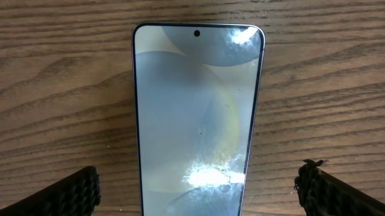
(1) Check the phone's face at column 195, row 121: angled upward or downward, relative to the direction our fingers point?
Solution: upward
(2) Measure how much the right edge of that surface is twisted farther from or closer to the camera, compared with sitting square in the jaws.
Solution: 4 degrees closer to the camera
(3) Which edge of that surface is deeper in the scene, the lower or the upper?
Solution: the lower edge
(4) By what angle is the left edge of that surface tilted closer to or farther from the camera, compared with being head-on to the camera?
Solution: 4 degrees farther from the camera
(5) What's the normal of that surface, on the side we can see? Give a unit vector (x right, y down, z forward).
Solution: x=-0.08, y=0.30, z=-0.95
